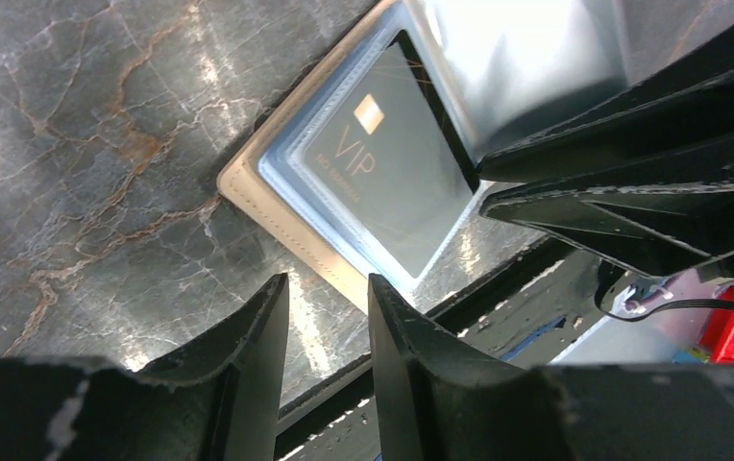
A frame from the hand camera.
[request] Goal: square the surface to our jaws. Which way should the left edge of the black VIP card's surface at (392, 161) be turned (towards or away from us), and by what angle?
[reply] Turn it away from us by 31 deg.
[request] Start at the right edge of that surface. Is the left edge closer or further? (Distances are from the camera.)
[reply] Closer.
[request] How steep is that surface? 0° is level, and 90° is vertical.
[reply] 1 deg.
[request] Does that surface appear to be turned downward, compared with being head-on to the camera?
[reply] Yes.
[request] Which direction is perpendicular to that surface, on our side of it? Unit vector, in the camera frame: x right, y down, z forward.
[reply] x=0.58, y=0.42, z=-0.70
